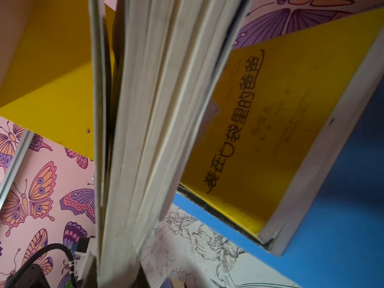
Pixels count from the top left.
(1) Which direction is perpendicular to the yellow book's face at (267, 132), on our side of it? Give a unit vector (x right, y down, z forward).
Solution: x=-0.70, y=-0.37, z=-0.61
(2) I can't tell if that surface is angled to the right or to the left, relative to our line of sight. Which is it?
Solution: left
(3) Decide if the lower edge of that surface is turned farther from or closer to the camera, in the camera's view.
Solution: closer
